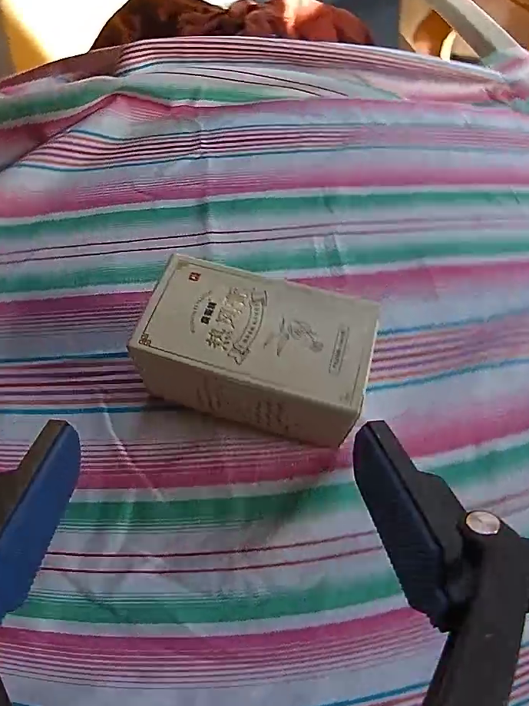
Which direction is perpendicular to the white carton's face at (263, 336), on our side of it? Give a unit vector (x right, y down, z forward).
[0.04, -0.46, -0.89]
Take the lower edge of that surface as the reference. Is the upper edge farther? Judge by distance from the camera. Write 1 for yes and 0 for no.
1
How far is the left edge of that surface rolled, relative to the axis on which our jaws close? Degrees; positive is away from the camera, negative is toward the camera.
3
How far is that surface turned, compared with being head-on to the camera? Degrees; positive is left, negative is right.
-3
